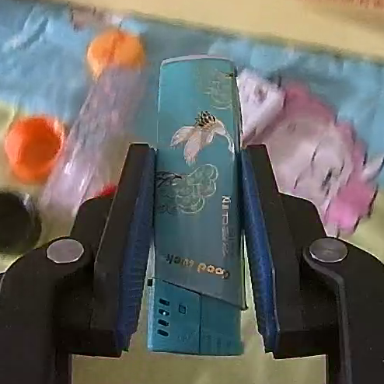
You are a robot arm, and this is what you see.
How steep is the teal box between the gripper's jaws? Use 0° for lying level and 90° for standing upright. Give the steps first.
Ends: lower (195,354); upper (197,56)
Axis, upper to lower (right, down, forward): [-0.01, 0.97, -0.23]
Up: [-0.07, -0.44, -0.89]
Result: 13 degrees.
